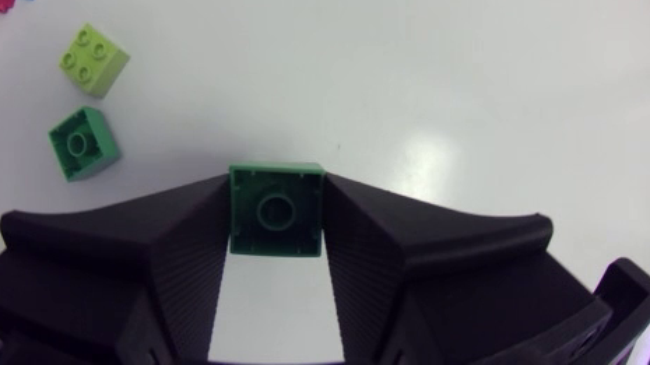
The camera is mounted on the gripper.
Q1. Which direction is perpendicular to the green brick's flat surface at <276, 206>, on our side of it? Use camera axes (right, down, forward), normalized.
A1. [0.12, 0.33, -0.94]

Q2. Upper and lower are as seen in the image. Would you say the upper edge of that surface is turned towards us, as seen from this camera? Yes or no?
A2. yes

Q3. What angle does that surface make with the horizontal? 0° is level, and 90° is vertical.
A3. 14 degrees

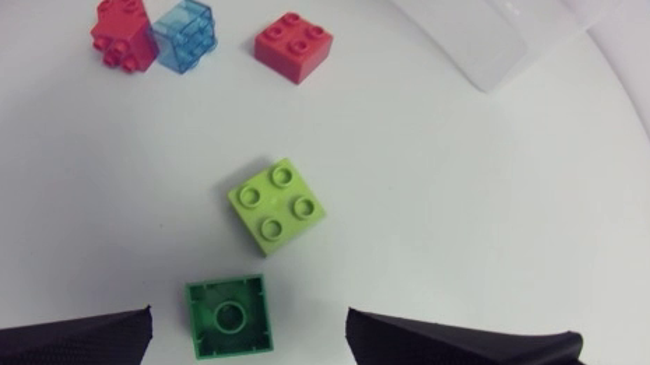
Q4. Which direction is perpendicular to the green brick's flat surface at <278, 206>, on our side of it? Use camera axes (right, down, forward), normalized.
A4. [0.23, -0.30, -0.93]

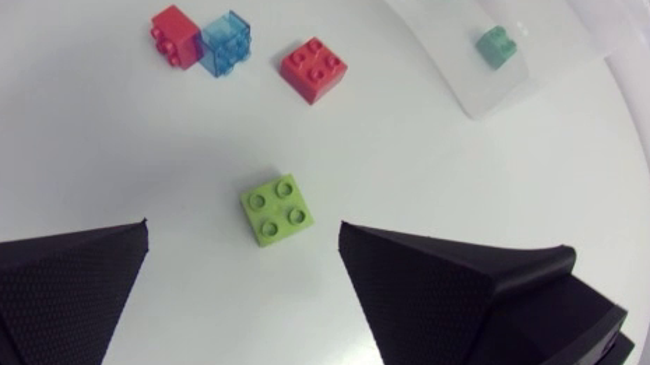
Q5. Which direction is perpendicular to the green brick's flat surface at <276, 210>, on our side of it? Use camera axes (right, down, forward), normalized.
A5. [0.26, -0.20, -0.95]

